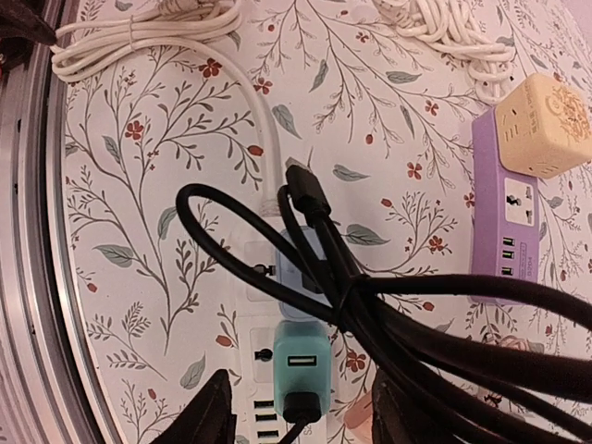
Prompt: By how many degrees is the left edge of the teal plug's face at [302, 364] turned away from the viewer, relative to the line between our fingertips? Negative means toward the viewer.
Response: -4

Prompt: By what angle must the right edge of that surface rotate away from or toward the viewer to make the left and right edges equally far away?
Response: Turn it 4° toward the viewer

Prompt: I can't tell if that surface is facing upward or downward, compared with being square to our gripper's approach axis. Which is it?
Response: Up

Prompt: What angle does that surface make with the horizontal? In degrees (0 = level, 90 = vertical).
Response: 5°

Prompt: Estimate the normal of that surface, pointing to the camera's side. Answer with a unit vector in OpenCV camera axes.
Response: [0.05, -0.22, -0.97]

